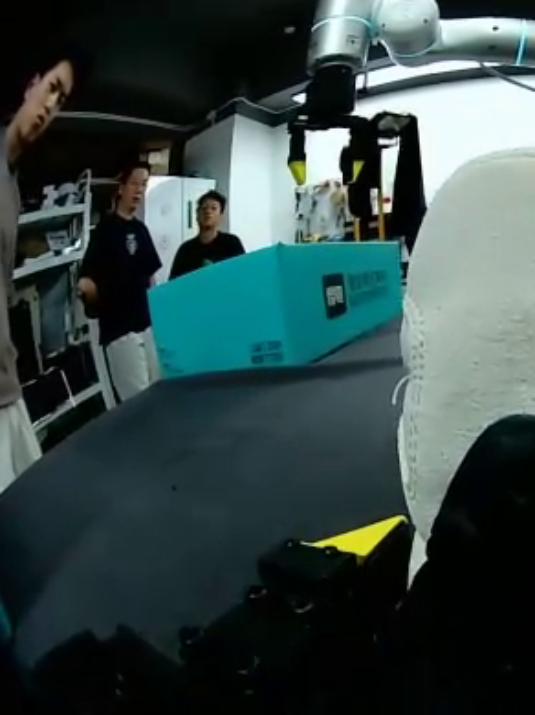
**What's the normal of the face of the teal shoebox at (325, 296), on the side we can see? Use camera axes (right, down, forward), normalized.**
(0.73, -0.08, -0.68)

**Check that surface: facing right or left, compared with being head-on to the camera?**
Right

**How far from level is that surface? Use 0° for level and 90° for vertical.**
88 degrees

